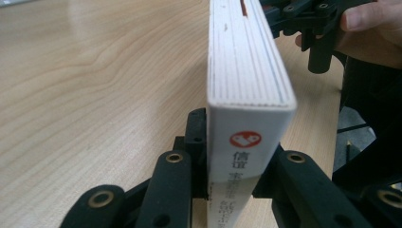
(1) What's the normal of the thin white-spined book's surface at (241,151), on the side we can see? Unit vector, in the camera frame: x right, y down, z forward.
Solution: (-0.05, 0.71, -0.70)
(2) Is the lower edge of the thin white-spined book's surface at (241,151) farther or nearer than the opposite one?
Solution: Farther
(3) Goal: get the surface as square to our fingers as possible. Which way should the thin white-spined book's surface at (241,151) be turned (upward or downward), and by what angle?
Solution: Turn it 28° upward
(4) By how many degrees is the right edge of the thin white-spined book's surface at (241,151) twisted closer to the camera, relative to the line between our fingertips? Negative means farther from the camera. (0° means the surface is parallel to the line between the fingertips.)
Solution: 3
